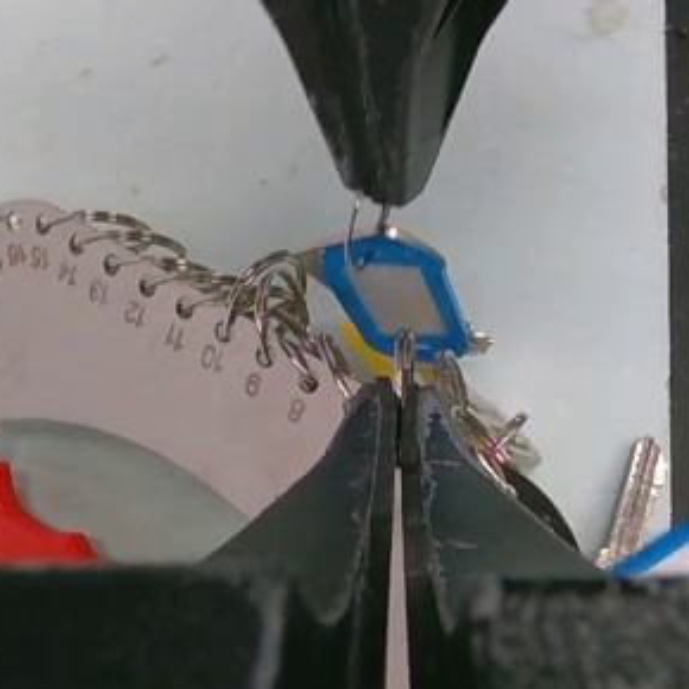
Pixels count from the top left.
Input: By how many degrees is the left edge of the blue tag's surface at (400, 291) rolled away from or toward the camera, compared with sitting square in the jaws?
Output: Away by 3 degrees.
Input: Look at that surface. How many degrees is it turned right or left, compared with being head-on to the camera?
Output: Left by 4 degrees.
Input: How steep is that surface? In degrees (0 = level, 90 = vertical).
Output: 64 degrees.
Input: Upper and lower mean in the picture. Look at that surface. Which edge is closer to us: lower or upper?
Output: Upper.
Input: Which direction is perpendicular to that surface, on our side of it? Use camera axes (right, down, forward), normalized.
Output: (-0.09, 0.70, -0.71)
